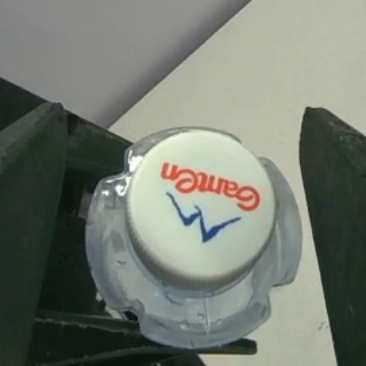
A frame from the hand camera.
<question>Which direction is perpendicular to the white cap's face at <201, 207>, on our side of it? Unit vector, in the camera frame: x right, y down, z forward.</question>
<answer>x=0.03, y=-0.18, z=-0.98</answer>
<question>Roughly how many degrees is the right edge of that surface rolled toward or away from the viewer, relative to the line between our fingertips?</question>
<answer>3 degrees away from the viewer</answer>
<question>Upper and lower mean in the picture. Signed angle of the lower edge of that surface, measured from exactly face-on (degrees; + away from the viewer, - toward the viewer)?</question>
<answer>-8</answer>
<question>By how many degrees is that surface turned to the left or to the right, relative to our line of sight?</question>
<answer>4 degrees to the right</answer>
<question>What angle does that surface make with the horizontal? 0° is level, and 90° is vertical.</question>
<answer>25 degrees</answer>
